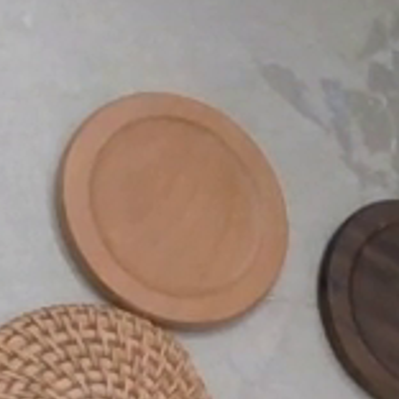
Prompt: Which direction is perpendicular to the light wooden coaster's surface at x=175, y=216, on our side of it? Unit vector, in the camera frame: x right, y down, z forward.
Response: [0.42, -0.37, -0.82]

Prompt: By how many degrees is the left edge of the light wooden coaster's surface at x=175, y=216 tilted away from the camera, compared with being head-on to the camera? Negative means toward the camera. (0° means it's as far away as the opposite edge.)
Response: -26

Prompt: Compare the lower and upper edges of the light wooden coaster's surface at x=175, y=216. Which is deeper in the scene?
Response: upper

